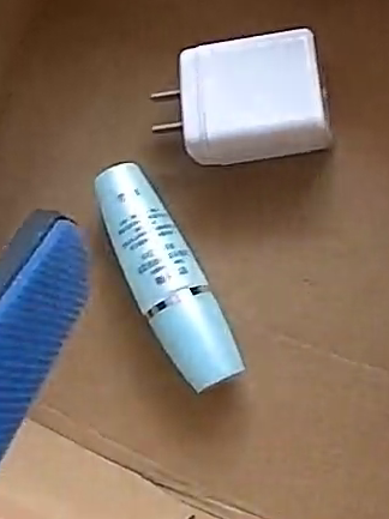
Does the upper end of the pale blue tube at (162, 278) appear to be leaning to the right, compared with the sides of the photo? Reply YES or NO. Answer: NO
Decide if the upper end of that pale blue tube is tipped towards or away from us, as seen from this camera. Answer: Away from us
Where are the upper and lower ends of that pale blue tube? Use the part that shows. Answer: (111, 167) and (219, 386)
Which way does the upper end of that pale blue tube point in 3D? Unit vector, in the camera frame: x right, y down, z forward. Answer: (-0.42, -0.87, 0.27)
